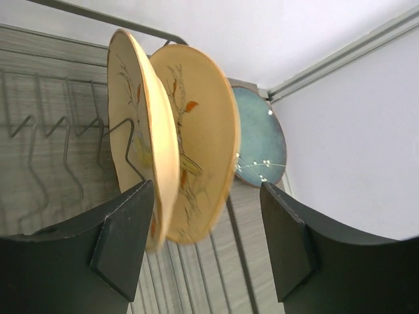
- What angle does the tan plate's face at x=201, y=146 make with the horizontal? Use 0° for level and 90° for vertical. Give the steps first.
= Normal (right, down, forward): (-0.73, 0.04, -0.68)
Up: (0.63, -0.26, -0.73)
Result: 88°.
